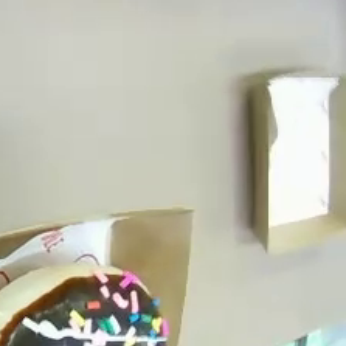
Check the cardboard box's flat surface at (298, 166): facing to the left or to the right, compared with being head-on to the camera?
To the right
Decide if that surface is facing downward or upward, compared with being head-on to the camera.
Downward
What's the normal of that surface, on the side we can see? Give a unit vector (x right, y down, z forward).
(0.58, 0.19, -0.80)
